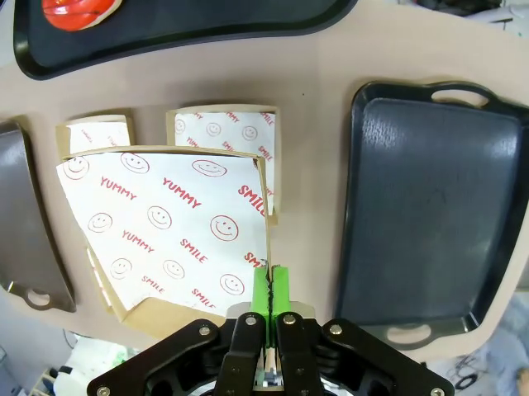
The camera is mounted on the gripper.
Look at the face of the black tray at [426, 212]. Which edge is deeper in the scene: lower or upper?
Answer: The lower edge.
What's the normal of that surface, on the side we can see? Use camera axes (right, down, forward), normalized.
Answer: [-0.09, 0.37, -0.92]
